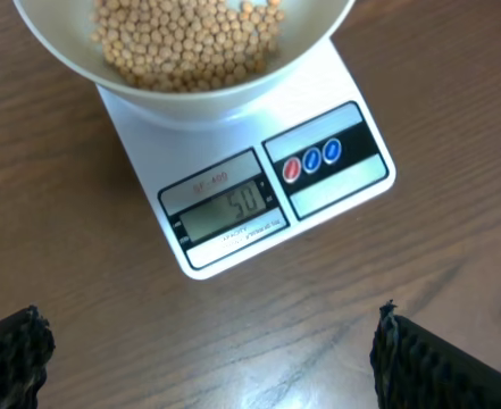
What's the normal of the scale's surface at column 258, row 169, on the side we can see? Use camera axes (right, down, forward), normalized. x=0.13, y=-0.05, z=-0.99
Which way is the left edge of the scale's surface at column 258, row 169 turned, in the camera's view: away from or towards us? towards
